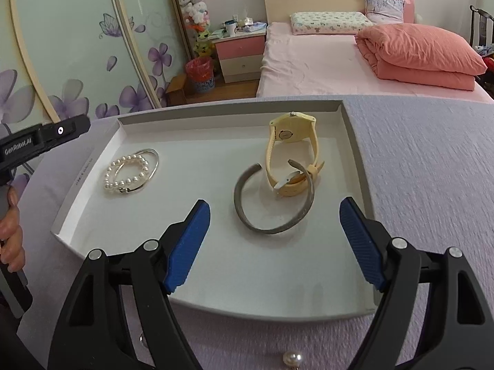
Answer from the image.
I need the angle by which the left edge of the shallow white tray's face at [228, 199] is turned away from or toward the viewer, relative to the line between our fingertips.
6° away from the viewer
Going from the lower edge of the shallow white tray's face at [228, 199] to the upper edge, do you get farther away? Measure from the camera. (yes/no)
yes
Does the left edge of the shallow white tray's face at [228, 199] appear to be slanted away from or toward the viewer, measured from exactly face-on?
away from the viewer
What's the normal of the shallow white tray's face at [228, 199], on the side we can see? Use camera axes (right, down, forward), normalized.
(-0.21, -0.56, -0.81)
